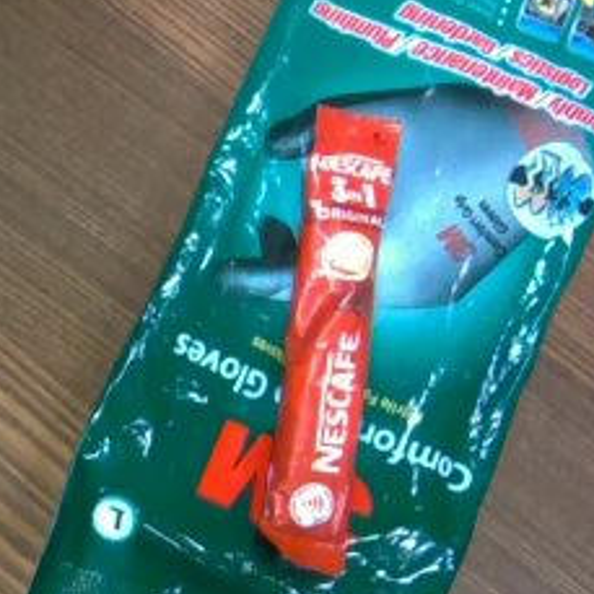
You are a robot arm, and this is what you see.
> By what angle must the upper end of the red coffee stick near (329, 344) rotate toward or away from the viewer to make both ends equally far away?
Turn it 12 degrees toward the viewer
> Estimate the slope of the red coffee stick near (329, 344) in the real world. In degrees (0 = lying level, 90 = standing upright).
1 degree
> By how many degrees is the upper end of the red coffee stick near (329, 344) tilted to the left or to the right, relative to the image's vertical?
7 degrees right
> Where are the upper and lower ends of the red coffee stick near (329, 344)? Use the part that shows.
(360, 105) and (299, 569)
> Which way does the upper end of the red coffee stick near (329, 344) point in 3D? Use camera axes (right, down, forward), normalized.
[0.09, -0.97, 0.24]
